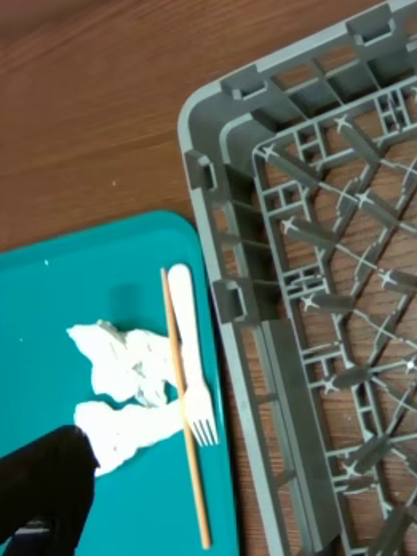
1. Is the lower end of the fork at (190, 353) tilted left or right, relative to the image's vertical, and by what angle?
Right by 8 degrees.
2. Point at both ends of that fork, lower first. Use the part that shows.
(204, 446) and (178, 264)
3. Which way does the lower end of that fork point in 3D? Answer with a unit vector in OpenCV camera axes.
(0.14, 0.97, -0.20)
